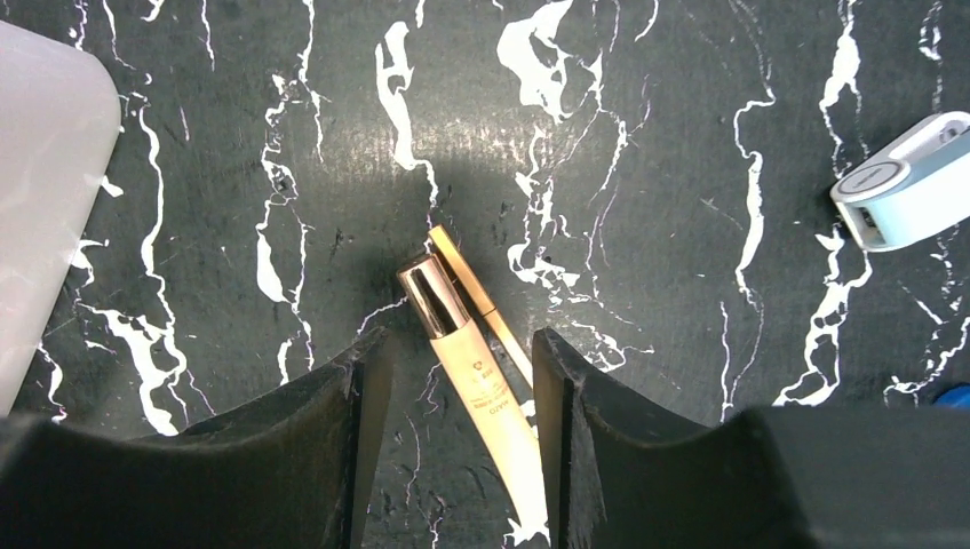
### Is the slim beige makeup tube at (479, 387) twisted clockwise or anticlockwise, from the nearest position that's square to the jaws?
Anticlockwise.

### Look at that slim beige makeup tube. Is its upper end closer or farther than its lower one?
Closer.

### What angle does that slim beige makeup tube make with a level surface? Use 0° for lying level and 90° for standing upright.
2 degrees.

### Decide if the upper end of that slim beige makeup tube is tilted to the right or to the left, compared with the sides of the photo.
To the left.

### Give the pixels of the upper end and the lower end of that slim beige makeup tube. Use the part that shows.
(413, 261) and (552, 525)

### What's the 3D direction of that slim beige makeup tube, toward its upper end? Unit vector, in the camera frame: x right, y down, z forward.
(-0.42, -0.87, -0.24)

